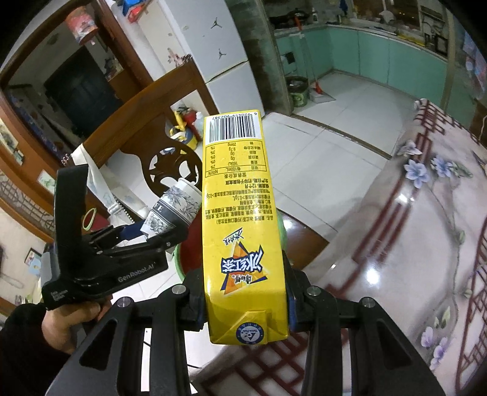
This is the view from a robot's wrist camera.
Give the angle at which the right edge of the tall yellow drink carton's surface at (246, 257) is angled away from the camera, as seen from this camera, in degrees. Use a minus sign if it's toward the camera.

0

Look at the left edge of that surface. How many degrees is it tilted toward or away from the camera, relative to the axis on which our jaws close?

1 deg away

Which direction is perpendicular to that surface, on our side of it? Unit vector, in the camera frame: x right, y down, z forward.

x=-0.02, y=-0.35, z=-0.93

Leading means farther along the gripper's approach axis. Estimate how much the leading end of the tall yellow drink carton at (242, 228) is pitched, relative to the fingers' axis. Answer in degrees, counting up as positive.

58

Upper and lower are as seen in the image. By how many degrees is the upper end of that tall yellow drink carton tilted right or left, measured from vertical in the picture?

4 deg left

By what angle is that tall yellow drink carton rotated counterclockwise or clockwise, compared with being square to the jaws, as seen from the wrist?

5 deg counterclockwise

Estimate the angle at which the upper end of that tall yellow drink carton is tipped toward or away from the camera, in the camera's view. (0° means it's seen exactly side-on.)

16 deg away

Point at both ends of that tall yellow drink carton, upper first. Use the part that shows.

(233, 110) and (251, 346)

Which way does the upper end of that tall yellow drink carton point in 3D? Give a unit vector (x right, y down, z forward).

x=-0.08, y=-0.94, z=0.34

